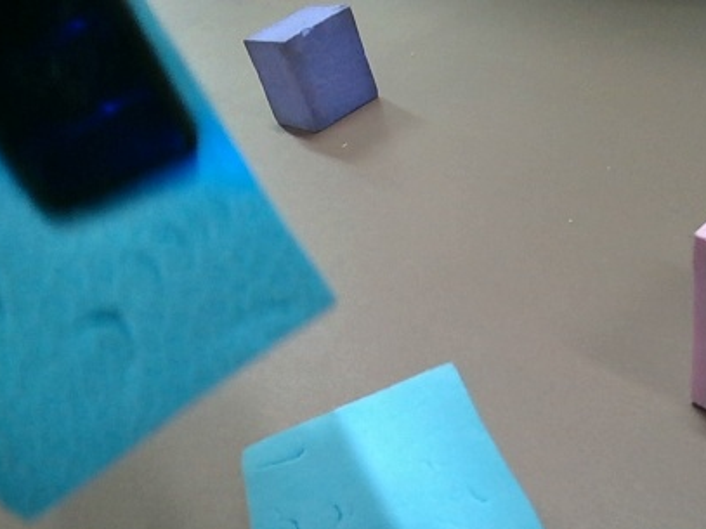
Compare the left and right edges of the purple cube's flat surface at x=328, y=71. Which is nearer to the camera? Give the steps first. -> Normal (right, down, forward): [0.58, 0.24, -0.78]
Result: the left edge
